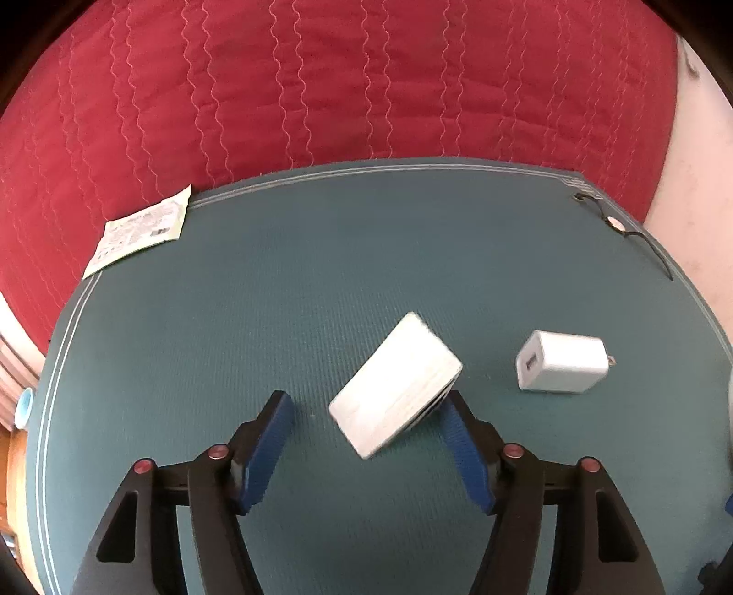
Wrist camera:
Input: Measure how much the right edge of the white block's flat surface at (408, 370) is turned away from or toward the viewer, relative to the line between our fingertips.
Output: 34 deg toward
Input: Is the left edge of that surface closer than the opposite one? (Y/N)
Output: N
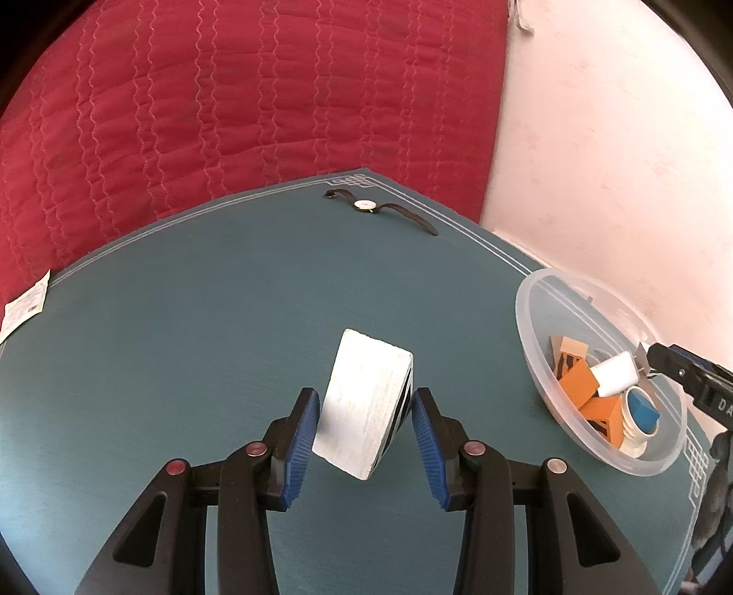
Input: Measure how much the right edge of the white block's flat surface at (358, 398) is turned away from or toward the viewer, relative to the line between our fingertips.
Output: 30 deg toward
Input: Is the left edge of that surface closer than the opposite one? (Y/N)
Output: N
